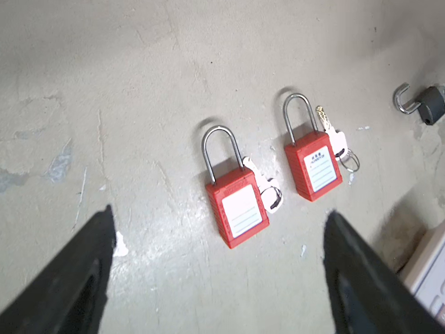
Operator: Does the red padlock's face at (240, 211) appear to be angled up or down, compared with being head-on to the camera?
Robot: Down
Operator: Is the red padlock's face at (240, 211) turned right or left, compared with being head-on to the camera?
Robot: Right
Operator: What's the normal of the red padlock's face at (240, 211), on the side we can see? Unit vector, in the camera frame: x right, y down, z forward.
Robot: x=0.35, y=0.22, z=-0.91
